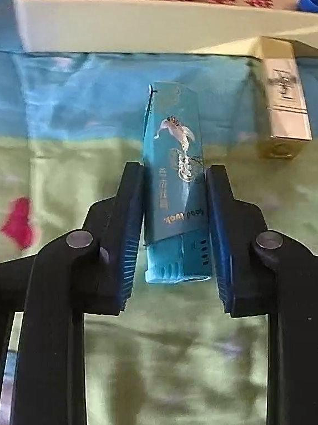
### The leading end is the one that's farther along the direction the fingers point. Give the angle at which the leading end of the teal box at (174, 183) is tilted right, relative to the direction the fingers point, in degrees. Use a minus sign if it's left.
-2

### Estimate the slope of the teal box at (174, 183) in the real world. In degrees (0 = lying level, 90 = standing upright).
6°

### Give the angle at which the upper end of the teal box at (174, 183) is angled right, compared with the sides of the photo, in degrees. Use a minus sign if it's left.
-2

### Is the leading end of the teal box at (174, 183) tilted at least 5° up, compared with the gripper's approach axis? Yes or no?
yes

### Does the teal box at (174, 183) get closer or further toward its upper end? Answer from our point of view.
further

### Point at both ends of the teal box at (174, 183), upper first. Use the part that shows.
(170, 82) and (178, 283)

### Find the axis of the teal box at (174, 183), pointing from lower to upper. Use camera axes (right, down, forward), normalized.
(-0.01, -0.91, 0.41)

